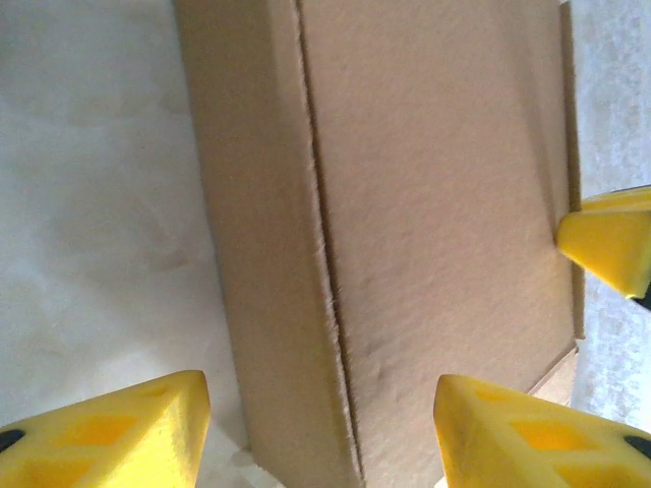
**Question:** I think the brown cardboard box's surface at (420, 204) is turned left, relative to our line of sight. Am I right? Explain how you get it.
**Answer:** Normal (right, down, forward): x=0.65, y=0.04, z=-0.76
Result: No

